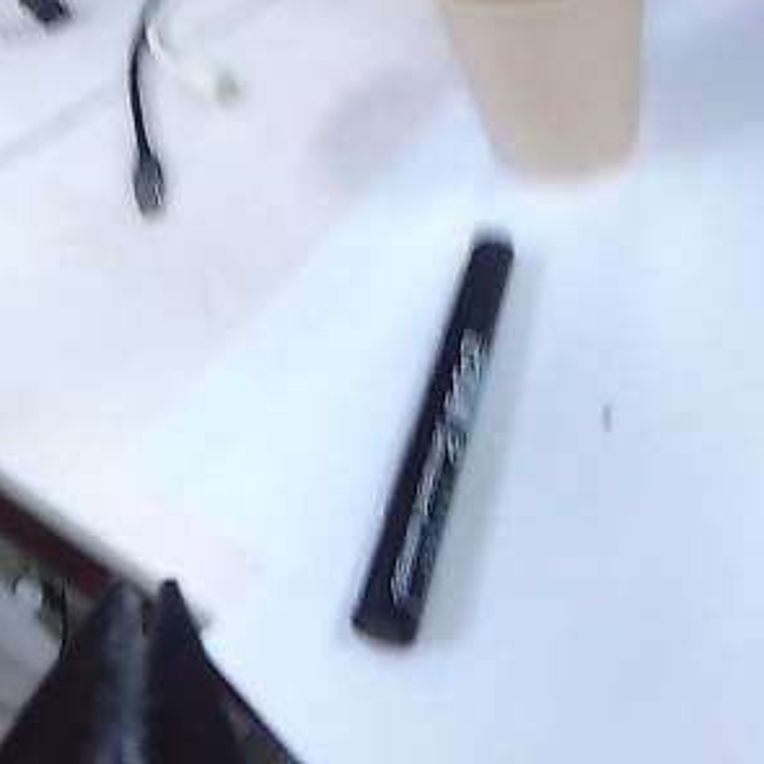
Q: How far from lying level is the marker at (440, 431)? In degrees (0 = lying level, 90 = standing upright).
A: 2°
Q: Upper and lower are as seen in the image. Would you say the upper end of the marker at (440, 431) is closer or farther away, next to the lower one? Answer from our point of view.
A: farther away
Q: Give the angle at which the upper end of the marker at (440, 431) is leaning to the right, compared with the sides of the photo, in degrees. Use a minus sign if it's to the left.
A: 16
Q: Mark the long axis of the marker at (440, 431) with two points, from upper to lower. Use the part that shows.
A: (497, 238) and (380, 639)
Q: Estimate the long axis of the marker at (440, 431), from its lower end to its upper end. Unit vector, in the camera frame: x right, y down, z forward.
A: [0.28, -0.78, 0.55]
